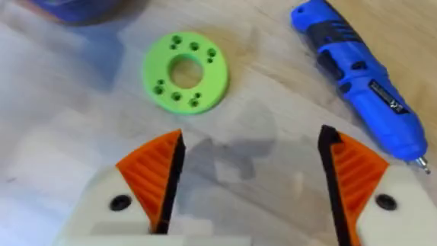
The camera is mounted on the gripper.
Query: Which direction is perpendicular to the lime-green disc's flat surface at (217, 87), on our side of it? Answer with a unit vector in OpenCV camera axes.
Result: [-0.04, -0.14, -0.99]
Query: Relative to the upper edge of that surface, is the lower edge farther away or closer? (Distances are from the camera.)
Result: closer
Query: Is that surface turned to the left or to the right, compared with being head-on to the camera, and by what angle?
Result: 2° to the left
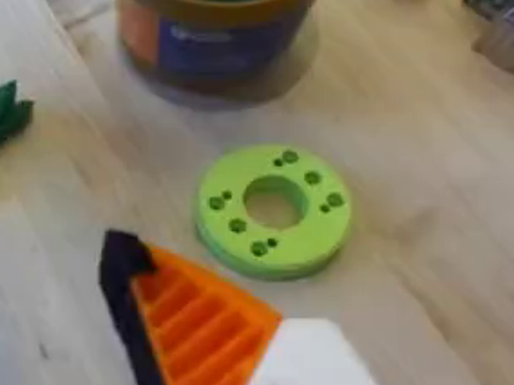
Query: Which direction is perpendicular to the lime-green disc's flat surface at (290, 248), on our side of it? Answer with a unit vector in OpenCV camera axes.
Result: [0.21, -0.52, -0.83]
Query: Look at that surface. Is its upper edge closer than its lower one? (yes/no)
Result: no
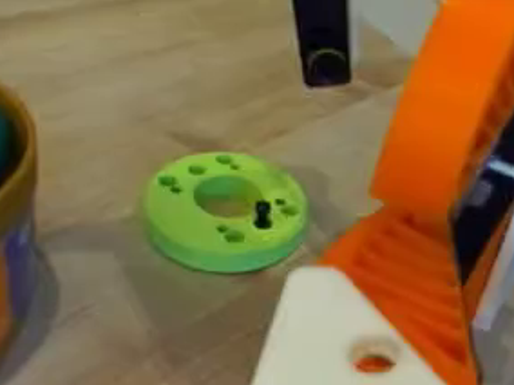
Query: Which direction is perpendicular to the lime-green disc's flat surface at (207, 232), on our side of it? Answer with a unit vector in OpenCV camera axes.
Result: [0.08, -0.76, -0.64]
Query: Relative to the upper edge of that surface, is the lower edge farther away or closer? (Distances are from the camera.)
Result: closer
